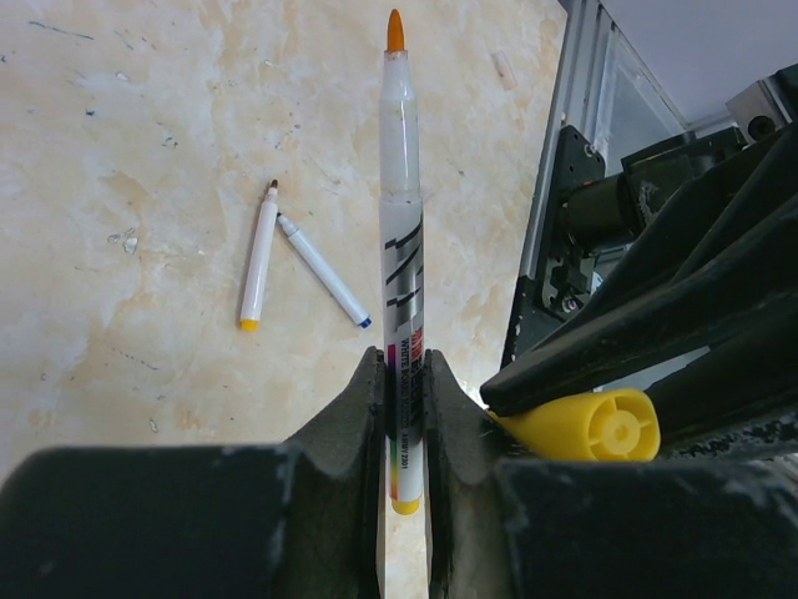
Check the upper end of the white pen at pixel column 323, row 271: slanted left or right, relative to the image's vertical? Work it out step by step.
Ends: upper column 278, row 214; lower column 368, row 325
Result: Left.
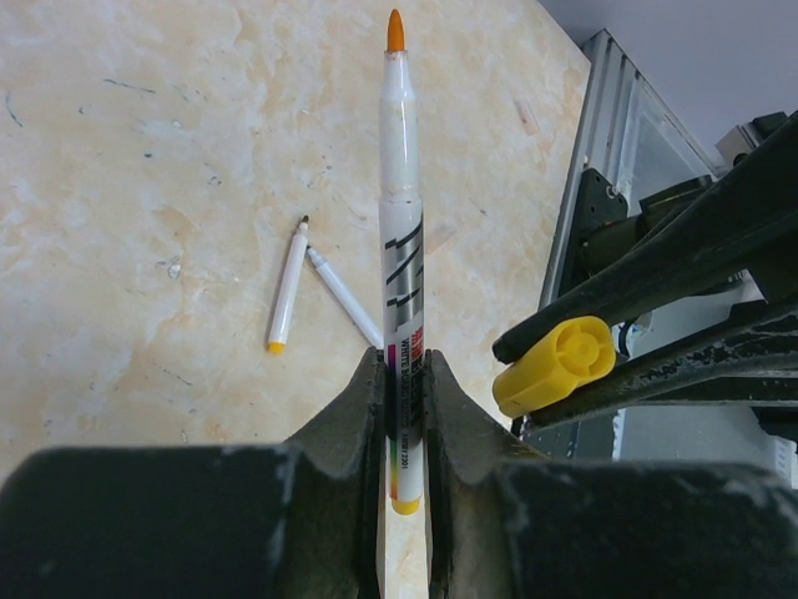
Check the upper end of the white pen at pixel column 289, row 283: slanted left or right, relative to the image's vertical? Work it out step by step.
Ends: upper column 305, row 215; lower column 274, row 352
Result: Right.
